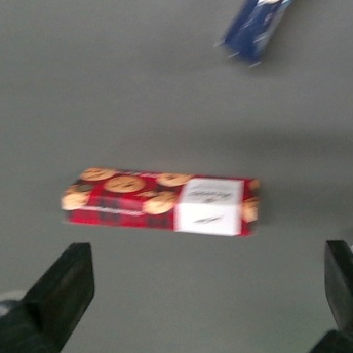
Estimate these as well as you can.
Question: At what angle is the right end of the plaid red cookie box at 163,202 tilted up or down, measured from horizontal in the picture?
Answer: 5 deg down

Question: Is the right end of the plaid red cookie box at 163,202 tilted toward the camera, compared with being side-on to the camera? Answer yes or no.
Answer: yes

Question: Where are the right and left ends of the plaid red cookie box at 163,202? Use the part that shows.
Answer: 257,210 and 63,193

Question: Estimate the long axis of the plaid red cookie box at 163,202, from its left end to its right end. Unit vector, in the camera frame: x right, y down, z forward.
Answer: (0.98, 0.09, -0.16)

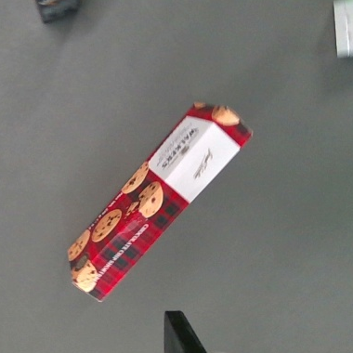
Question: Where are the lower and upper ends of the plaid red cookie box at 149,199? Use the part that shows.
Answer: 75,285 and 229,108

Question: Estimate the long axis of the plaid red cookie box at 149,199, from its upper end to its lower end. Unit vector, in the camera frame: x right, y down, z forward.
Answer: (-0.65, 0.76, -0.06)

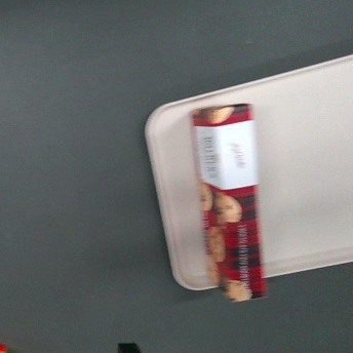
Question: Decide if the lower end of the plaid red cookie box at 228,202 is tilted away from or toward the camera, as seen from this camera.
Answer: away

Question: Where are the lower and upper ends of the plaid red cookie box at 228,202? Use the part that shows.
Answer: 236,301 and 220,104

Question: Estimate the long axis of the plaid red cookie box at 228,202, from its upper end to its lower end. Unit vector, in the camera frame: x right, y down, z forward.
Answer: (0.12, 0.96, 0.24)

